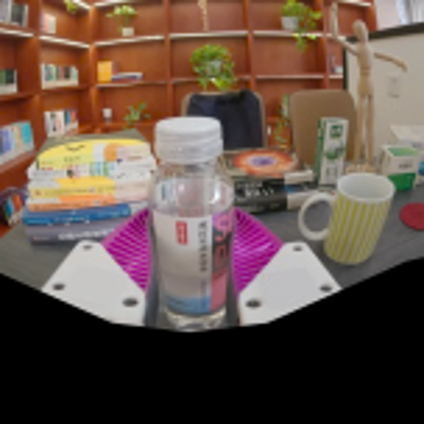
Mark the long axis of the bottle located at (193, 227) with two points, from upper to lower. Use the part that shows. (193, 118) and (192, 330)
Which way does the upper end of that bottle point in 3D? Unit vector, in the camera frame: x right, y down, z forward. [0.02, -0.90, -0.43]
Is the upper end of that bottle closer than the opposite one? Yes
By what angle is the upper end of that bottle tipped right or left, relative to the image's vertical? 0°
